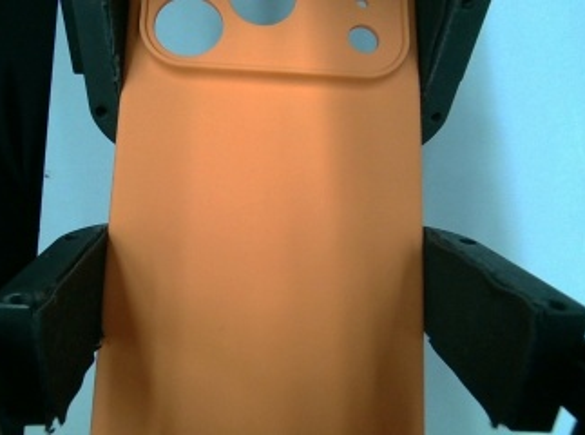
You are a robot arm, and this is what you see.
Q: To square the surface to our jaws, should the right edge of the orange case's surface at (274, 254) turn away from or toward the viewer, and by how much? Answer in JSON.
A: {"turn": "none", "degrees": 0}
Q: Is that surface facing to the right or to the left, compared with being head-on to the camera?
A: right
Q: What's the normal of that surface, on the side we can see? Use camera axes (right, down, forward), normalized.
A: (0.19, -0.09, -0.98)
